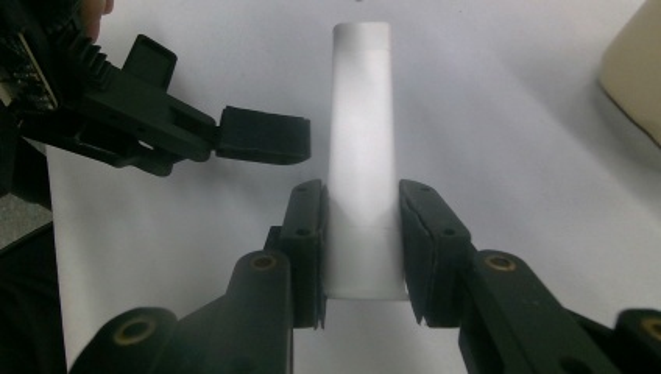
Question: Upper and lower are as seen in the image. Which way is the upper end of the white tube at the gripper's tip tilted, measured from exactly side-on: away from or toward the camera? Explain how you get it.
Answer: Ends: upper <364, 23>; lower <361, 298>
Axis, lower to upper (right, down, forward): [0.04, -0.96, 0.27]
Result: Away from the camera.

